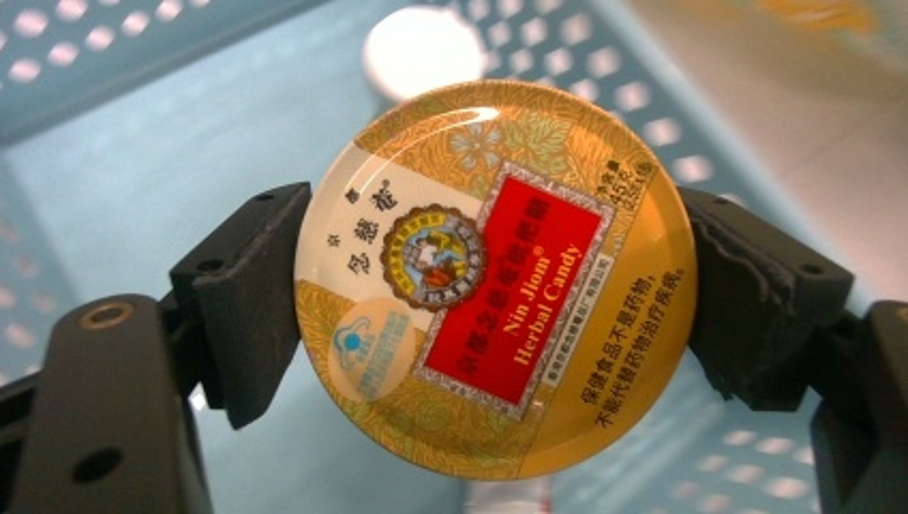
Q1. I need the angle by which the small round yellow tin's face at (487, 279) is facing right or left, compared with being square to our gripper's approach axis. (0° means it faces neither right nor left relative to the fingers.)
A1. left by 2 deg

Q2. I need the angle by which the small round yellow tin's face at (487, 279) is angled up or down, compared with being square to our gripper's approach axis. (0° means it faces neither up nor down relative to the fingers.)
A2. up by 15 deg

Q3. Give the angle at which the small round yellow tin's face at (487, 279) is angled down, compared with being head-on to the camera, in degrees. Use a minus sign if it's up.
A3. 5

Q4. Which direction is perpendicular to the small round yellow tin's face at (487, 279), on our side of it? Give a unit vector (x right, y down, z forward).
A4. [-0.04, 0.05, -1.00]

